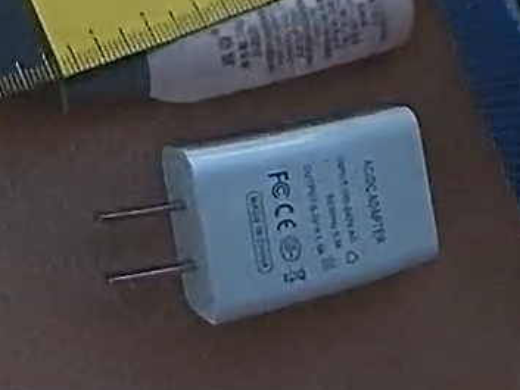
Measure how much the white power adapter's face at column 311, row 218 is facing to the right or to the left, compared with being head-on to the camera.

to the right by 23°

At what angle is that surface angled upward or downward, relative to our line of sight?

downward by 9°

